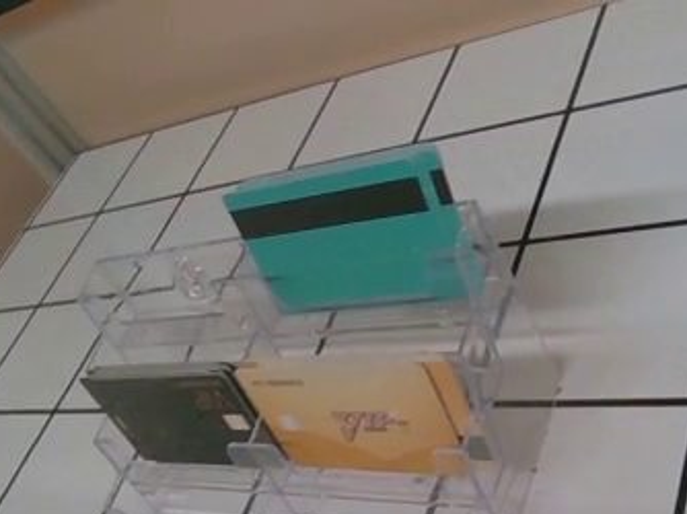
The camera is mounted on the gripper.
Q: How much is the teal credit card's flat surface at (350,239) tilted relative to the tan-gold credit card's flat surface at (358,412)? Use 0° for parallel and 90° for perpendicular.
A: 7°
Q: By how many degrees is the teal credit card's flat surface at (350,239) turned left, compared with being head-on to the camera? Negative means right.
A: 32
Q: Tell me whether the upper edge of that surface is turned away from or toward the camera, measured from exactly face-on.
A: Toward the camera
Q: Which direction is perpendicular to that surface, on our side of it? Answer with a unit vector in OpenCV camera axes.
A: [-0.49, 0.44, -0.75]
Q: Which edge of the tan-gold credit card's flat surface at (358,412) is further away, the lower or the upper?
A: The lower edge
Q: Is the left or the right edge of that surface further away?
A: The left edge
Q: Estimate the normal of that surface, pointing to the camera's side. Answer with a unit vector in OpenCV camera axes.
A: [-0.45, 0.54, -0.71]
